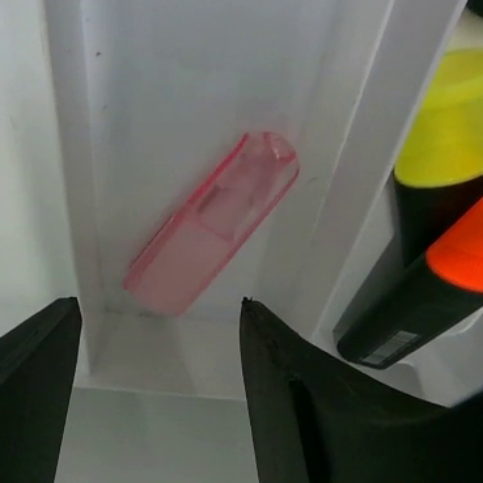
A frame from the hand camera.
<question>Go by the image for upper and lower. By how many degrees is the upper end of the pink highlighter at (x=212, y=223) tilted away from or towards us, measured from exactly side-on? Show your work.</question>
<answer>Ends: upper (x=283, y=138); lower (x=143, y=306)
Axis, lower to upper (right, down, forward): x=0.56, y=-0.62, z=-0.55
Result: Towards us by 36°.</answer>
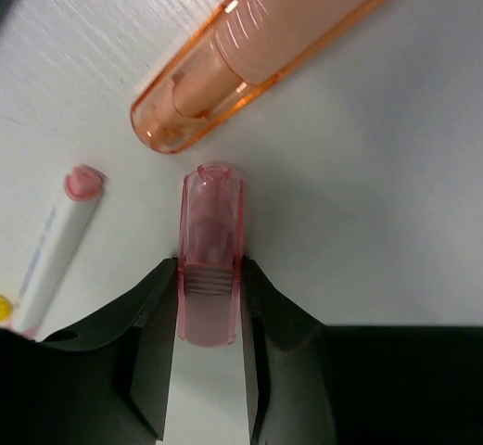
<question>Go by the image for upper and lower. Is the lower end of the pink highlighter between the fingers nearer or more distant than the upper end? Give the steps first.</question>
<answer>Ends: lower (x=206, y=346); upper (x=213, y=164)
Axis, upper to lower (right, down, forward): x=-0.07, y=0.93, z=0.36
Result: More distant.</answer>
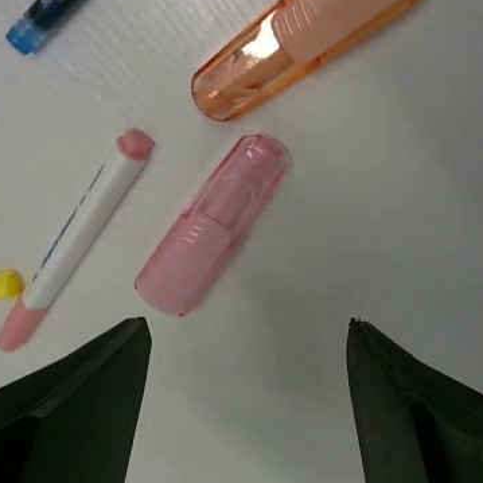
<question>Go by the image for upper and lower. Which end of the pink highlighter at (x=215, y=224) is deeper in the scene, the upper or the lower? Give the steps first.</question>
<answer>Ends: lower (x=157, y=310); upper (x=274, y=137)
Axis, upper to lower (right, down, forward): x=-0.54, y=0.76, z=0.35
Result: The lower end.</answer>
